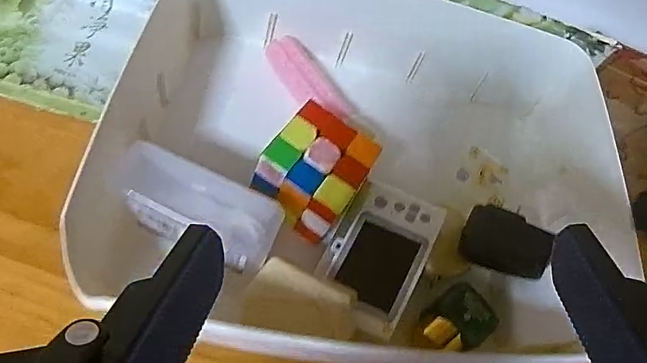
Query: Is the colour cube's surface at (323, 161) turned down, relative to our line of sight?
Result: Nope.
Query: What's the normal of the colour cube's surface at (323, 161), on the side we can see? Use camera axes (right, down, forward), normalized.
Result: (0.26, -0.43, -0.87)
